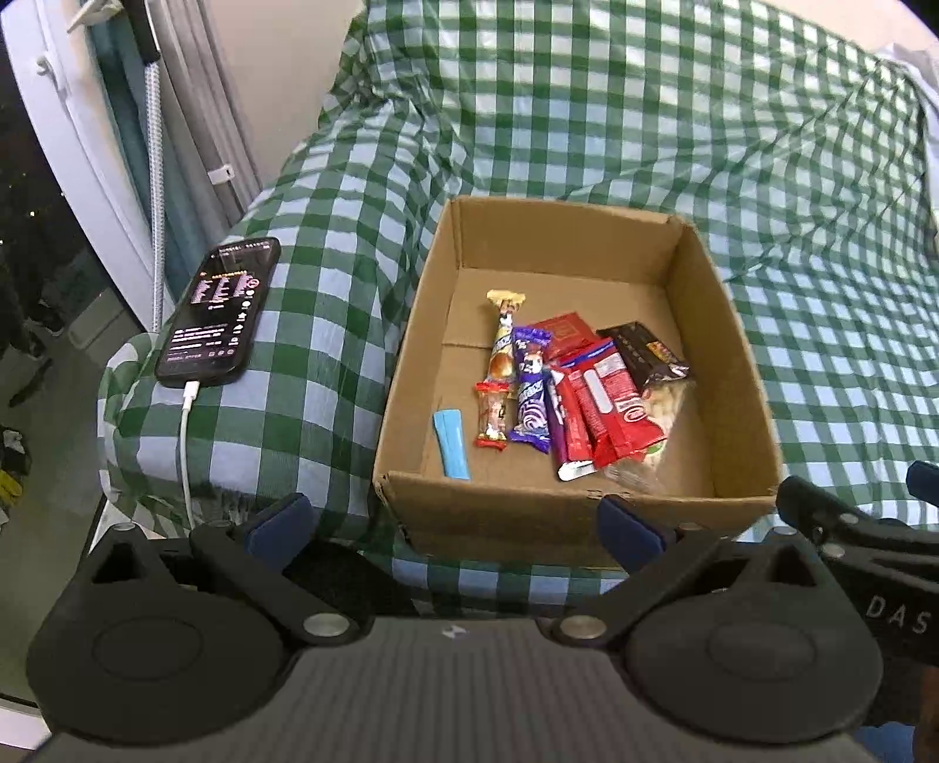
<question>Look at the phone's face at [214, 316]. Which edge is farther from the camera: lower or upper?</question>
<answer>upper</answer>
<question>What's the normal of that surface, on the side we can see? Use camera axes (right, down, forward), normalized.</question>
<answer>x=0.05, y=-0.61, z=-0.79</answer>
